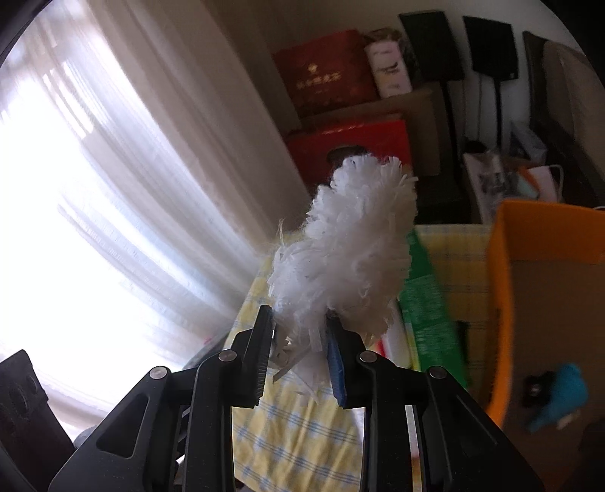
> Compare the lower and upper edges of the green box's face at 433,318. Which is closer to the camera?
lower
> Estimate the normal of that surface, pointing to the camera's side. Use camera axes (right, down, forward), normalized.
[-0.39, -0.62, -0.68]
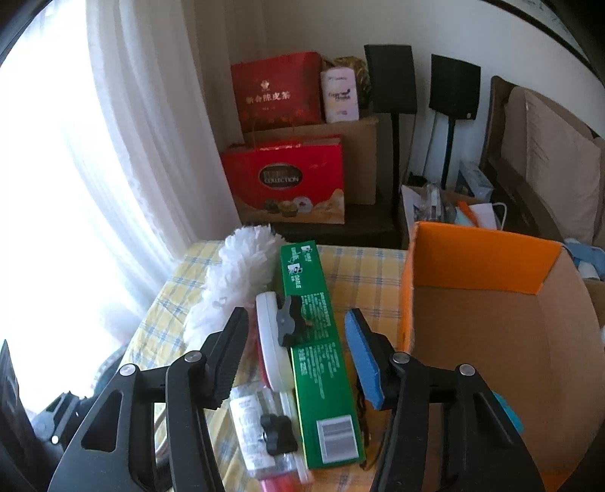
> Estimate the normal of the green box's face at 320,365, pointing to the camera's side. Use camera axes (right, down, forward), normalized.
[-0.14, -0.72, -0.68]
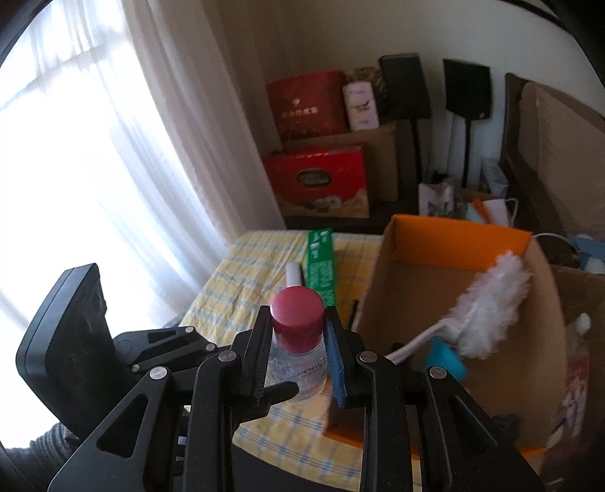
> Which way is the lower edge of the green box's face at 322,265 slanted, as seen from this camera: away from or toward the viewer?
toward
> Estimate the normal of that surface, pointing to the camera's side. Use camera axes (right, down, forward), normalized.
[-0.27, -0.71, -0.65]
